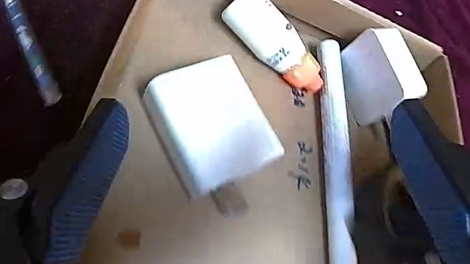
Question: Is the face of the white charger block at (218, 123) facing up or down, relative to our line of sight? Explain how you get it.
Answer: Normal (right, down, forward): [0.37, -0.26, -0.89]
Result: up

